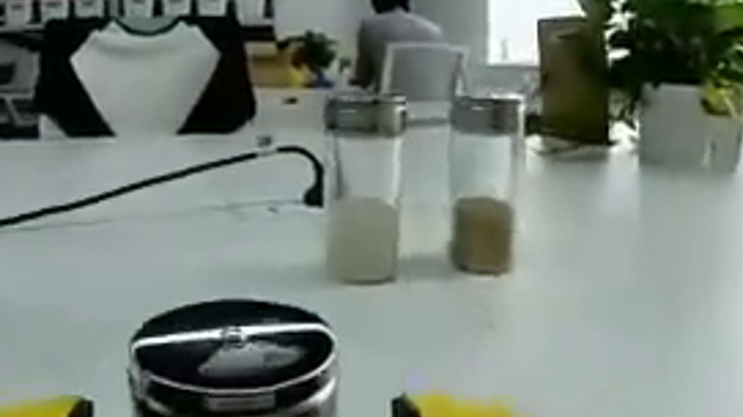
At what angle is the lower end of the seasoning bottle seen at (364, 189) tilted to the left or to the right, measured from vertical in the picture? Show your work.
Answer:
Ends: lower (360, 283); upper (366, 94)
Result: 2 deg left
